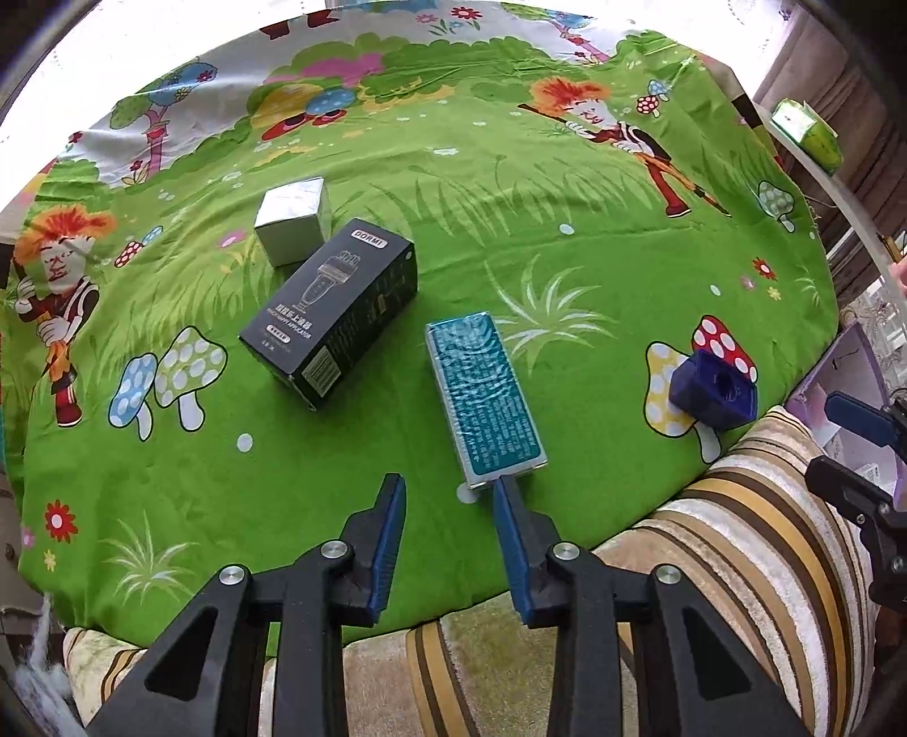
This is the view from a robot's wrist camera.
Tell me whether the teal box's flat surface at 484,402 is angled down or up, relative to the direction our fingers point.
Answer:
up
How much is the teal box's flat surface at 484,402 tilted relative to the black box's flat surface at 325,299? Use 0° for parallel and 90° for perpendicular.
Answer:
1 deg
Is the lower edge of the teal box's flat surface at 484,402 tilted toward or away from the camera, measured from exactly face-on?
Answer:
toward the camera
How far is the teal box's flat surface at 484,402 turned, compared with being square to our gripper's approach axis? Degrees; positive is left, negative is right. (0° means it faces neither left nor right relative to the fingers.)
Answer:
2
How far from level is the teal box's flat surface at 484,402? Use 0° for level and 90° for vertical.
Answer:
1 deg
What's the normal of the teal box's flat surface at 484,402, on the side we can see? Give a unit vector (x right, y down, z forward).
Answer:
x=0.01, y=-0.41, z=-0.91
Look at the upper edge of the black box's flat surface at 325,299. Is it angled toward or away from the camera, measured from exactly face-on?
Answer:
away from the camera
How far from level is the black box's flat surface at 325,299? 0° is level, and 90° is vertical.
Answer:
1 deg
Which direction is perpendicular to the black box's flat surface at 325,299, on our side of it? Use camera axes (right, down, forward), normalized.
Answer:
x=0.03, y=-0.41, z=-0.91
